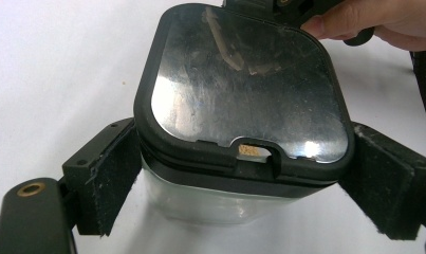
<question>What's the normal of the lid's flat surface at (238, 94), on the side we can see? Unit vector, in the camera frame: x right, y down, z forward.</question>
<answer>x=0.20, y=-0.47, z=-0.86</answer>
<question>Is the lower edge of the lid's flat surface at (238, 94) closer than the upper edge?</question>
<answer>Yes</answer>
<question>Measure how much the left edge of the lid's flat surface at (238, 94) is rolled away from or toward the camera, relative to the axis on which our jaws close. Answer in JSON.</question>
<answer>{"direction": "toward", "degrees": 11}</answer>
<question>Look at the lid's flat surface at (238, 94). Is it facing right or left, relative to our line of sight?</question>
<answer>Right</answer>
